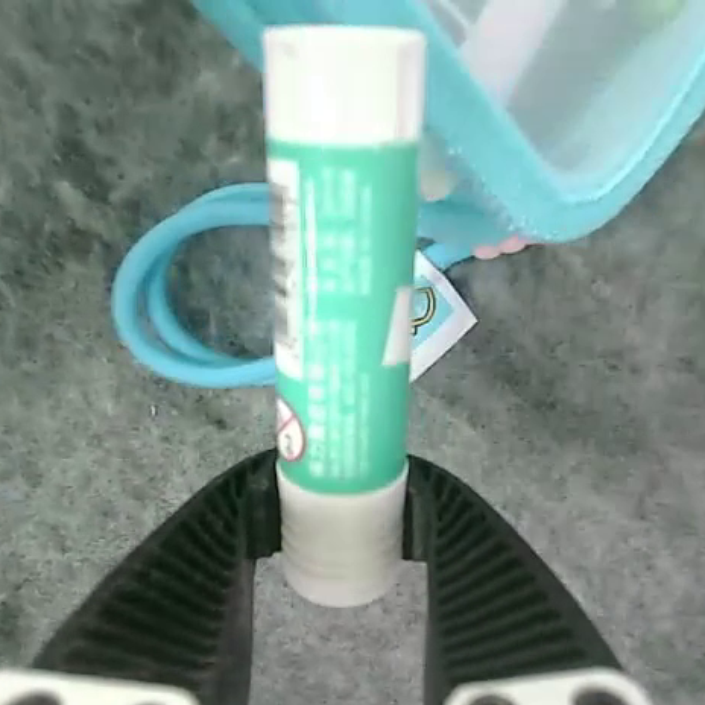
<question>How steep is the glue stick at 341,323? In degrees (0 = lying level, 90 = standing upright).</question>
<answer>9°.</answer>
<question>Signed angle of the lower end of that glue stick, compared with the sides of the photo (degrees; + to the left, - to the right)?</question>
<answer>1</answer>
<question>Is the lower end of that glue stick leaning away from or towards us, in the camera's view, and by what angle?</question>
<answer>26° away.</answer>
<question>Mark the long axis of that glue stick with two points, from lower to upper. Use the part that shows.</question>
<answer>334,607 and 348,24</answer>
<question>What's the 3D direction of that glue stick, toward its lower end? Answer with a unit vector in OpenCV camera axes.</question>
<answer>[-0.03, 0.91, 0.41]</answer>
